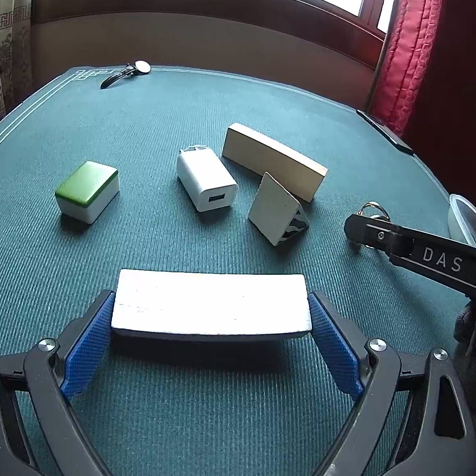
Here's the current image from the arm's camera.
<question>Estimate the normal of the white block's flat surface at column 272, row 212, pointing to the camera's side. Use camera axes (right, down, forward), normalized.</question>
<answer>(-0.77, 0.34, -0.54)</answer>
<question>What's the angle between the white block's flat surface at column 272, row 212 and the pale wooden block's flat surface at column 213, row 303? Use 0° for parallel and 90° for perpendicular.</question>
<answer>82°</answer>
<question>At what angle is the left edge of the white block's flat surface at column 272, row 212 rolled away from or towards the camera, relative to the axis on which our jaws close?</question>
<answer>56° away from the camera</answer>
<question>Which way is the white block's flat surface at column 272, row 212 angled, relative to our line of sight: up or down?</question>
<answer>Down</answer>
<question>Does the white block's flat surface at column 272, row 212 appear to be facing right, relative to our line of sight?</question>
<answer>No</answer>
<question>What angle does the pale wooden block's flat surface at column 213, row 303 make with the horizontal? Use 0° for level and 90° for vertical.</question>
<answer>8°</answer>
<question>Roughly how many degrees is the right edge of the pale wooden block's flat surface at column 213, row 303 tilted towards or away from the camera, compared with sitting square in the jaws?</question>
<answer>2° away from the camera</answer>
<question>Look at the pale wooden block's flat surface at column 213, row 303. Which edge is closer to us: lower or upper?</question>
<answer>The lower edge</answer>
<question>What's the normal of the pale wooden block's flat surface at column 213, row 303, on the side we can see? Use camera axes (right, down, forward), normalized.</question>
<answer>(0.13, -0.57, -0.81)</answer>
